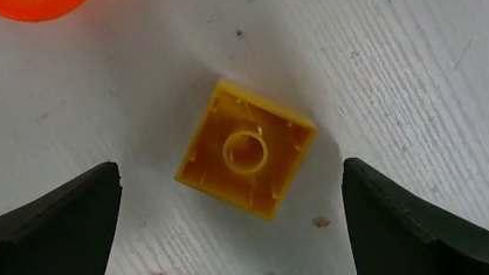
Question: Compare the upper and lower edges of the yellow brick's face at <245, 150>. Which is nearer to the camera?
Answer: The upper edge.

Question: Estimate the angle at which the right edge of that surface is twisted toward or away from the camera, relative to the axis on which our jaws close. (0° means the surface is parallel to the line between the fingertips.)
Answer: Away from the camera by 2 deg.

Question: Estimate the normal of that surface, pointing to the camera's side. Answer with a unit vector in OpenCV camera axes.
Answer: [0.03, 0.18, -0.98]

